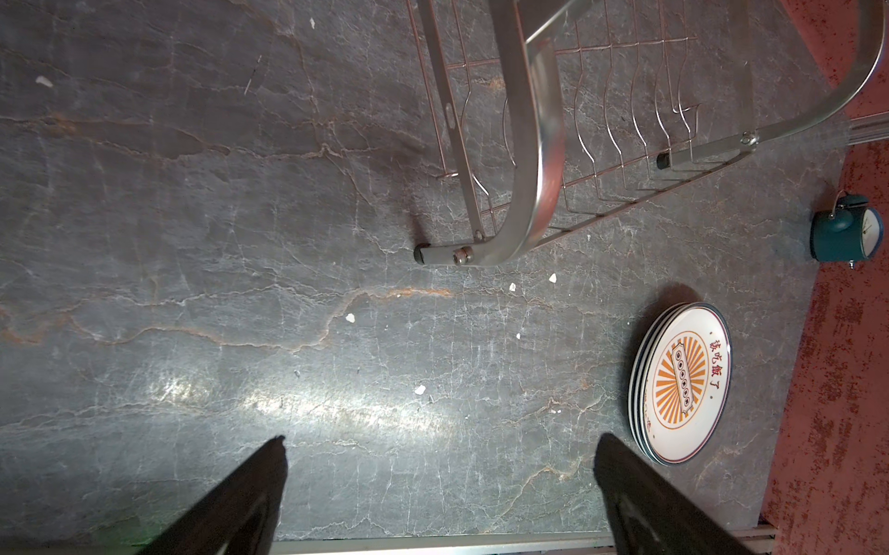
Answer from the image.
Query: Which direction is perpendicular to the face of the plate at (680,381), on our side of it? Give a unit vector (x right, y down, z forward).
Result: (0.42, 0.09, -0.90)
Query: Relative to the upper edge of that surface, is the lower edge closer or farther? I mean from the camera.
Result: Farther.
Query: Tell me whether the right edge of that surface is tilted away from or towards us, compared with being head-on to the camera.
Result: Away.
